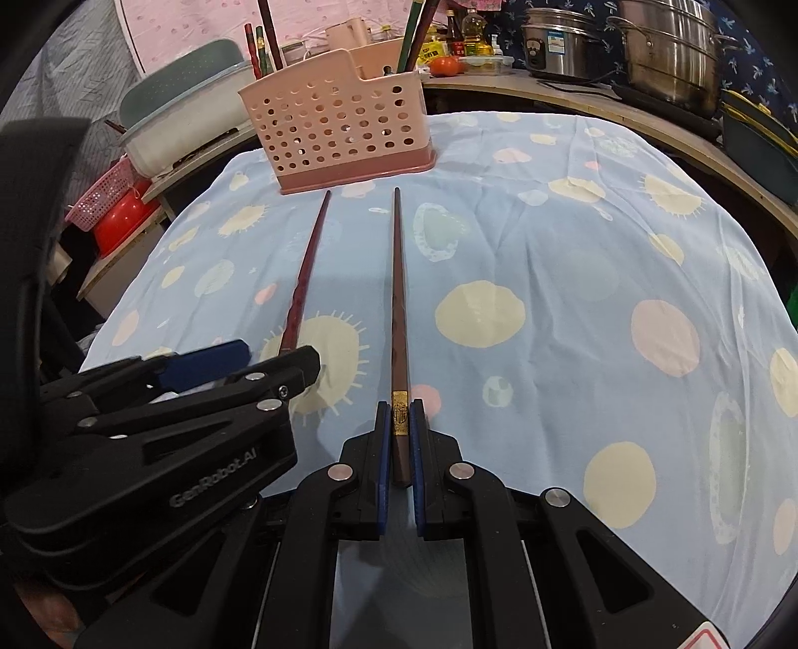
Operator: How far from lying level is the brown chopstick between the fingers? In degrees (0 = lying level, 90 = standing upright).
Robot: 5°
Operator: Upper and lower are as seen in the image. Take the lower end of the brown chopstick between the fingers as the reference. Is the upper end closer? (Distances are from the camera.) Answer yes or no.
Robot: No
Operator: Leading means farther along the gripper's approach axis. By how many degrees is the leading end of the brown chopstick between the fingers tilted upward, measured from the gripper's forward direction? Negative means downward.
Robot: 34
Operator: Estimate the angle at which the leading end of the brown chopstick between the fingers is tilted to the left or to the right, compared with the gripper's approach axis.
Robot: Left by 1°
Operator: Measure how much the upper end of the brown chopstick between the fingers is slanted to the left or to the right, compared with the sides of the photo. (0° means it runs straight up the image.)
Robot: Left by 1°
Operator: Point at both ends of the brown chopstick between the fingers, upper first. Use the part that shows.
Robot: (396, 187) and (402, 487)
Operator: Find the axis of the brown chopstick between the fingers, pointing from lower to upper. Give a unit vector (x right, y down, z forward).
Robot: [-0.01, -0.72, 0.69]
